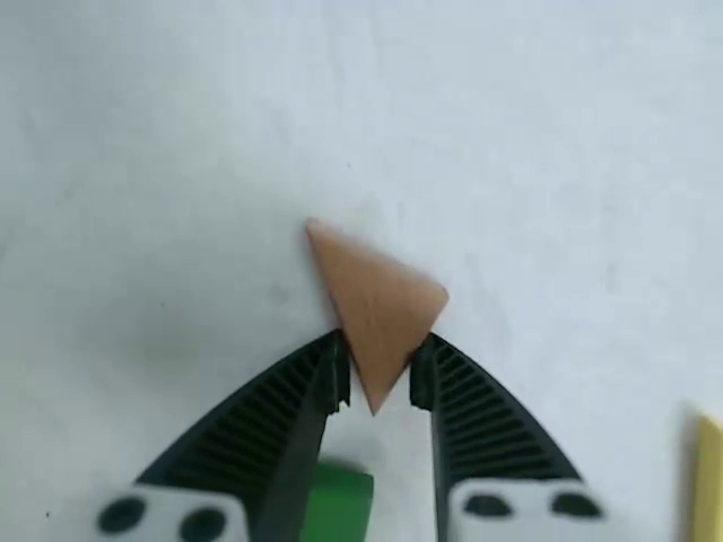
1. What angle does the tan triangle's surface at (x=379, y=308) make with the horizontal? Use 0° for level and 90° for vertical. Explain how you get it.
Normal (right, down, forward): [0.00, 0.28, -0.96]
Up: [-0.05, 0.34, -0.94]
Result: 4 deg
